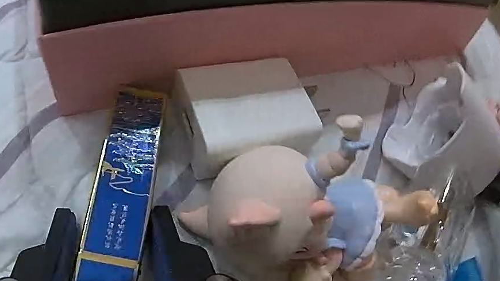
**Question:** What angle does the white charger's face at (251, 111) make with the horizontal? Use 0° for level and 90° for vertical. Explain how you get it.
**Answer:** Normal (right, down, forward): [0.30, -0.49, -0.82]
Up: [0.28, -0.48, -0.83]
Result: 1°

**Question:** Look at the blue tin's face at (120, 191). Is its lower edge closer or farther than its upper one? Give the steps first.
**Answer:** Normal (right, down, forward): [0.31, -0.48, -0.82]
Result: closer

